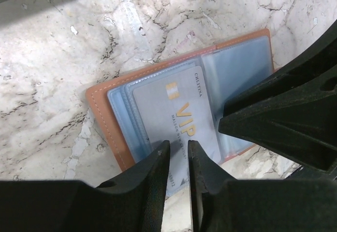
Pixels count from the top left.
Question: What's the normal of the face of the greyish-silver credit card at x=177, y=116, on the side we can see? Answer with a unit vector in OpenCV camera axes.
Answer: x=0.41, y=0.19, z=-0.89

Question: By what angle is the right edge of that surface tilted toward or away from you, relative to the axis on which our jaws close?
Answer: 29 deg away from me

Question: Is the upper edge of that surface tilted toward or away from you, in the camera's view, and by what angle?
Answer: 12 deg toward me

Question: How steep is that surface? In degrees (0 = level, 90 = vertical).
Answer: 2 deg

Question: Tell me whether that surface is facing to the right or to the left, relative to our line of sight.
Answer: To the right

